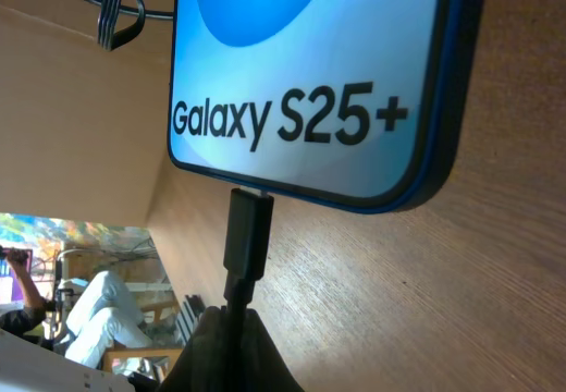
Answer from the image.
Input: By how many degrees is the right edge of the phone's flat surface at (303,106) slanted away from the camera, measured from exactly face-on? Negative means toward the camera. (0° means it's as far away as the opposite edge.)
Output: -41
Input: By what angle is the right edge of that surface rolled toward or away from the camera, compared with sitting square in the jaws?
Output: Toward by 51 degrees.
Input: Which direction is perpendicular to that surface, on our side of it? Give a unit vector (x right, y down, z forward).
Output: (-0.69, 0.04, -0.72)
